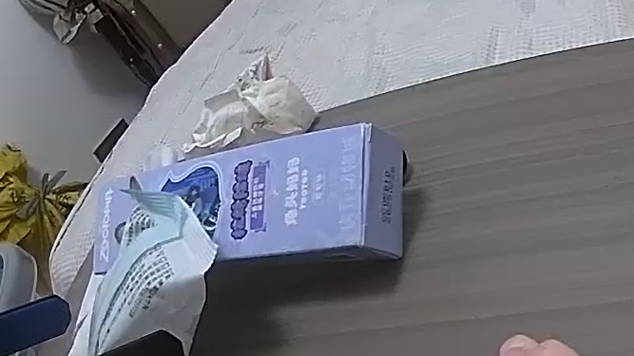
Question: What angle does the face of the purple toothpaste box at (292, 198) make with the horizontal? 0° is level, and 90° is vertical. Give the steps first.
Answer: Normal (right, down, forward): x=-0.54, y=-0.26, z=-0.80
Up: x=-0.51, y=-0.70, z=-0.50
Result: 31°

